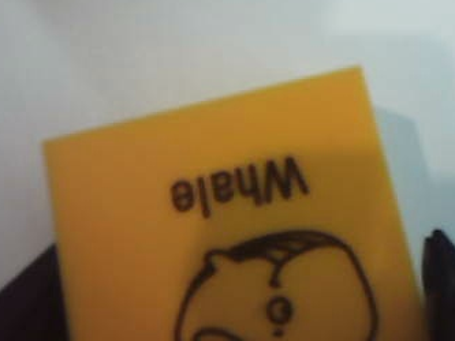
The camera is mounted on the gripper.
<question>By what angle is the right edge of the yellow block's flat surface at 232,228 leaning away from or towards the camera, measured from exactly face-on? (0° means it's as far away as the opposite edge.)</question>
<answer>towards by 6 degrees</answer>
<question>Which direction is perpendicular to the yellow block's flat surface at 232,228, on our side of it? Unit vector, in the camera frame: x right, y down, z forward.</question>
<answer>[-0.11, 0.02, -0.99]</answer>
